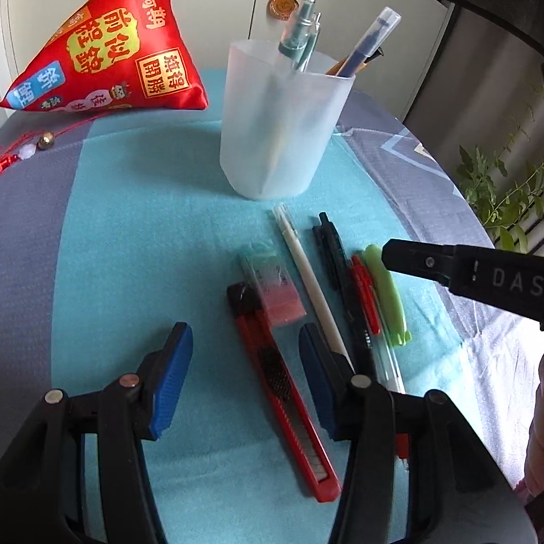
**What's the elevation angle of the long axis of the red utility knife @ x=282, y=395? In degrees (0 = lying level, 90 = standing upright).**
1°

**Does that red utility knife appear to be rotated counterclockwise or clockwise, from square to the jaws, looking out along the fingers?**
Counterclockwise

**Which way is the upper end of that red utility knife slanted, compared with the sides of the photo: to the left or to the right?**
To the left

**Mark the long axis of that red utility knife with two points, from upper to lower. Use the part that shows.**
x=235, y=284 and x=331, y=501

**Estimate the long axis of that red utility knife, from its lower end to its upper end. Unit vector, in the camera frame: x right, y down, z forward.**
[-0.40, -0.84, 0.36]

